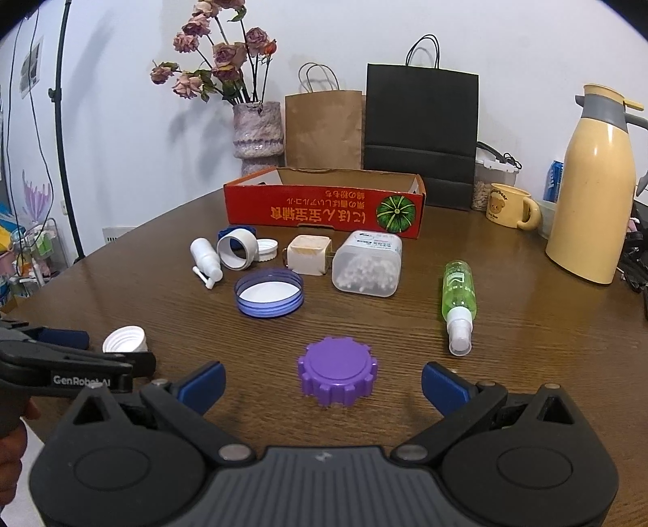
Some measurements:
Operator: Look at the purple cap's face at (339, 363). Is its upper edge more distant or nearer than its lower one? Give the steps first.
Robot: Normal (right, down, forward): (-0.01, -0.90, -0.43)
Result: More distant.
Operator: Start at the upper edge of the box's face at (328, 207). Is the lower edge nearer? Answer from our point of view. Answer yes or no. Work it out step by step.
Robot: Normal (right, down, forward): (-0.25, 0.46, -0.85)
Result: No.
